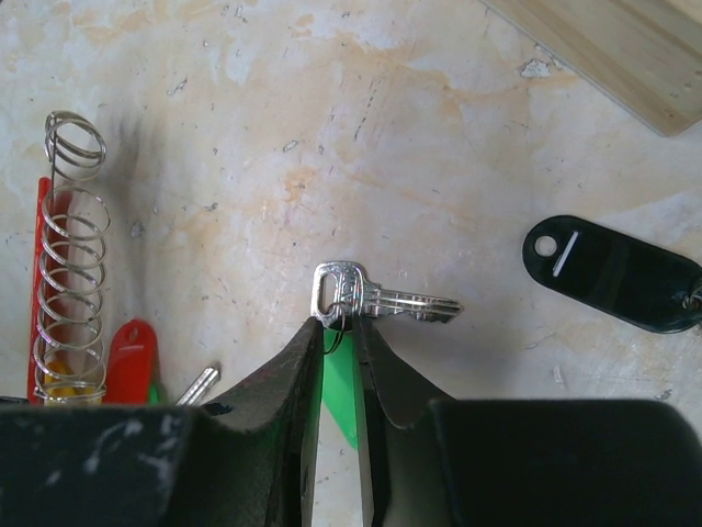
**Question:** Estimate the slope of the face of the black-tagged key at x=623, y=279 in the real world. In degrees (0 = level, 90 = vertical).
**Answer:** 2°.

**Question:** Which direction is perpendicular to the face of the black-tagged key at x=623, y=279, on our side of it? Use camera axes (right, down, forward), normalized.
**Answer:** [-0.41, 0.01, -0.91]

